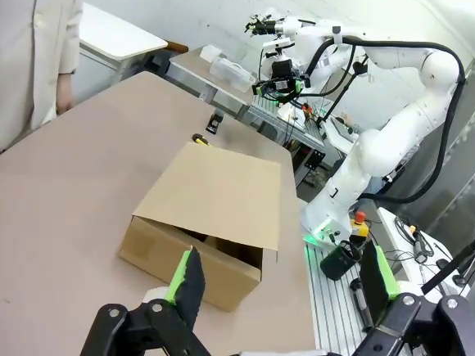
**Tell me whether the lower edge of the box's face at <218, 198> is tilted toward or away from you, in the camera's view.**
Toward me

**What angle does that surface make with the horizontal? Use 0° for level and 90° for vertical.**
21 deg

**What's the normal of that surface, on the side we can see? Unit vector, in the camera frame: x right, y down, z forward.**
(0.15, -0.86, -0.49)

